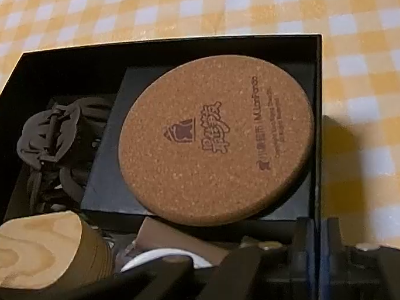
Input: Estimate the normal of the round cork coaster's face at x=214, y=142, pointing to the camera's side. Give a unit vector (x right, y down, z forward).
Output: [-0.27, -0.54, -0.80]
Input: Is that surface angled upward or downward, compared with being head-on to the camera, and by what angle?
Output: 35 deg upward.
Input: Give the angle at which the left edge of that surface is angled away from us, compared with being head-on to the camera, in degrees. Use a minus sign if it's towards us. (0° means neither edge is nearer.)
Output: 17
